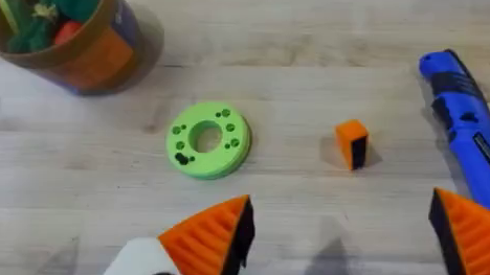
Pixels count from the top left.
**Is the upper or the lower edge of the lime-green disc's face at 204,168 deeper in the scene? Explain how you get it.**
Normal (right, down, forward): (-0.27, -0.35, -0.89)
Result: Upper.

